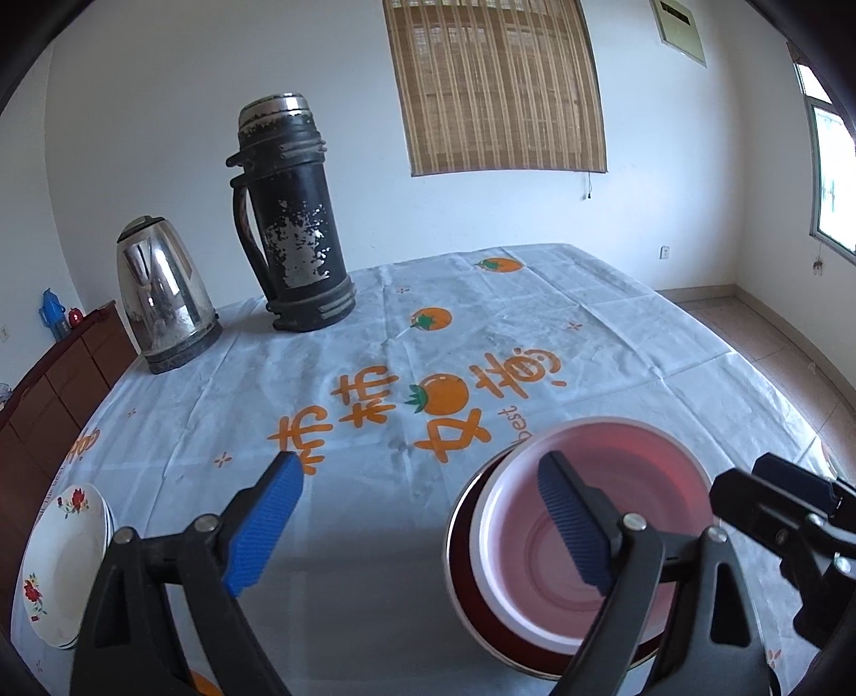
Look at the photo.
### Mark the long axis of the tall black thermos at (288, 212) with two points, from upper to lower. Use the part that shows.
(271, 95) and (315, 330)

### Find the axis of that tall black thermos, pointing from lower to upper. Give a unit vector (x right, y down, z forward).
[-0.07, -0.85, -0.52]

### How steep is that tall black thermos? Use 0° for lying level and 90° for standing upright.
87 degrees.

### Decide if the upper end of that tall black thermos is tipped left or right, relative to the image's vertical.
Left.

